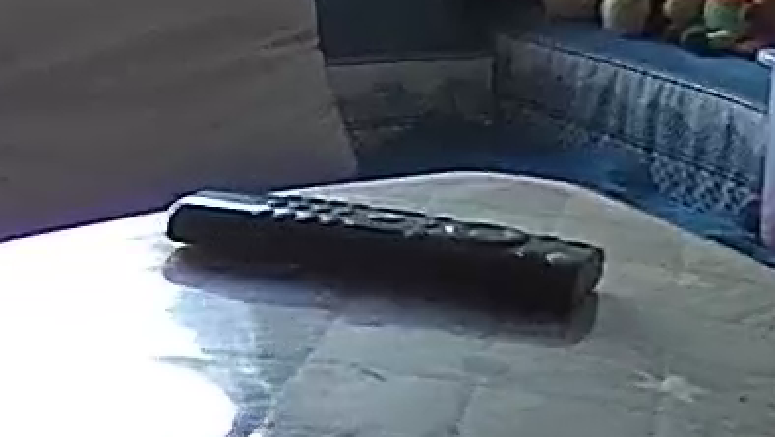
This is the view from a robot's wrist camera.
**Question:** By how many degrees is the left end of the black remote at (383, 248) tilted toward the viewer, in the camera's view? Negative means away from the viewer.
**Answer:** -21

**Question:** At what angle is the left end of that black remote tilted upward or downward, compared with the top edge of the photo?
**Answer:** up by 9°

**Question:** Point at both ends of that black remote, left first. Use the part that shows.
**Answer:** (168, 220) and (598, 285)

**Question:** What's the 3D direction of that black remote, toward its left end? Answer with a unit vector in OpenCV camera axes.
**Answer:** (-0.92, -0.16, 0.35)

